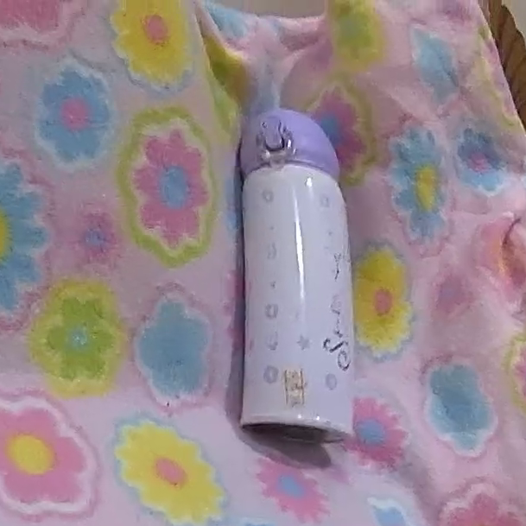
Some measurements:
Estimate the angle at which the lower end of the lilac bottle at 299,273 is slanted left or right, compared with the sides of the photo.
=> Right by 2 deg.
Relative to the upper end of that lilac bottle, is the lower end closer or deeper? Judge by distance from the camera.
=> Closer.
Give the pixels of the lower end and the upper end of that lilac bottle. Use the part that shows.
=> 297,439 and 283,109
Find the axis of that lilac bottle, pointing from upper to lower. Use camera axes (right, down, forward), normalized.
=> [-0.02, 0.91, -0.42]
